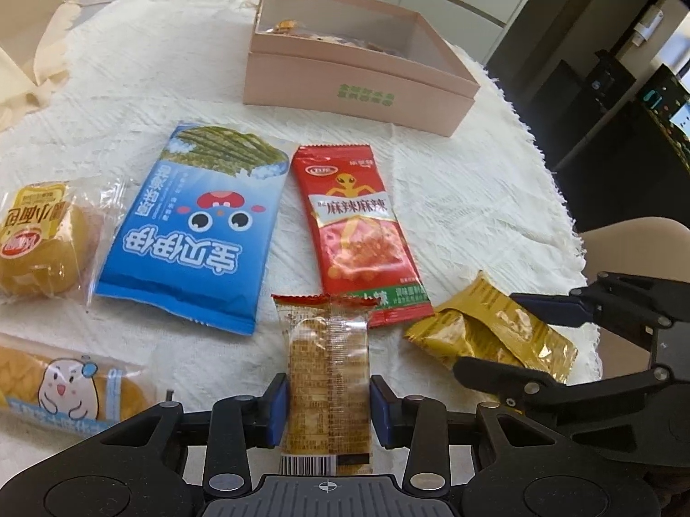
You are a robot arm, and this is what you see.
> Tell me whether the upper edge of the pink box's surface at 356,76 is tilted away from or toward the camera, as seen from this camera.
Toward
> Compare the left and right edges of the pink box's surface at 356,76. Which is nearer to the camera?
Left
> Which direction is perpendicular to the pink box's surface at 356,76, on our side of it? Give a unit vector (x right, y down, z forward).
[0.14, 0.83, -0.54]
